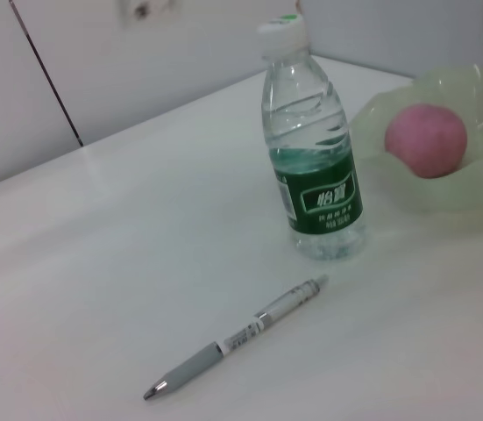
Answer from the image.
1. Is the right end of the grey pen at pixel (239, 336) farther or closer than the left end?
Farther.
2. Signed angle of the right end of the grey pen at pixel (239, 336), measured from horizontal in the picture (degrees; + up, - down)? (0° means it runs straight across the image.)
34
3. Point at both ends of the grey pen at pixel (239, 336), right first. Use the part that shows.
(327, 276) and (145, 400)
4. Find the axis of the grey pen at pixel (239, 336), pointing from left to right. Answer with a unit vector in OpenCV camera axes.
x=0.81, y=-0.46, z=0.35
